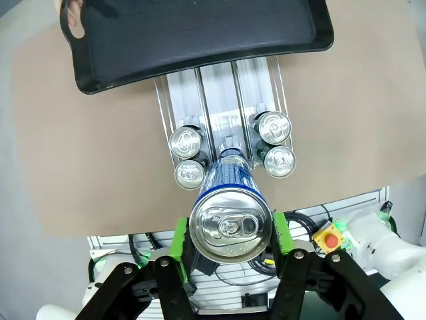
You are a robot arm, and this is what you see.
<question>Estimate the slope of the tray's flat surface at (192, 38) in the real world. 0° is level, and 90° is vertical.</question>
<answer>5°</answer>
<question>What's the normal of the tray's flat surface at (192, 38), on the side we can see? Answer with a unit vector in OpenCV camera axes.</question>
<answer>[-0.02, 0.26, -0.97]</answer>
